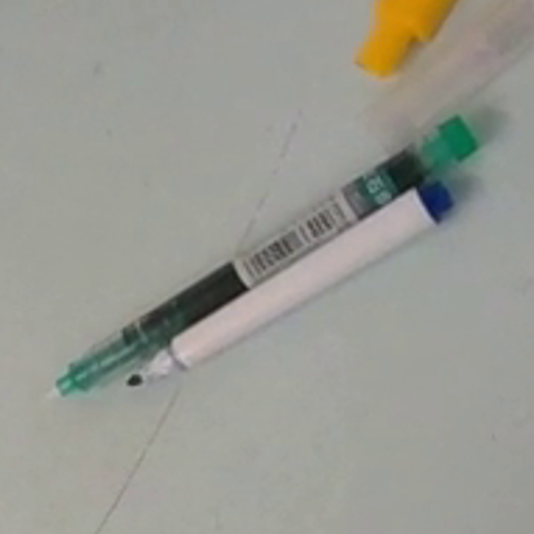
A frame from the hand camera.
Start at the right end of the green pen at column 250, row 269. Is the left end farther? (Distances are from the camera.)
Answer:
yep
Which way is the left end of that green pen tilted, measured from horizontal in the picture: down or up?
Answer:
down
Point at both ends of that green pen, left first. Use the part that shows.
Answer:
column 55, row 393 and column 471, row 128
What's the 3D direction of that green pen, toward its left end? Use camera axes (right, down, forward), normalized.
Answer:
x=-0.83, y=0.52, z=0.23
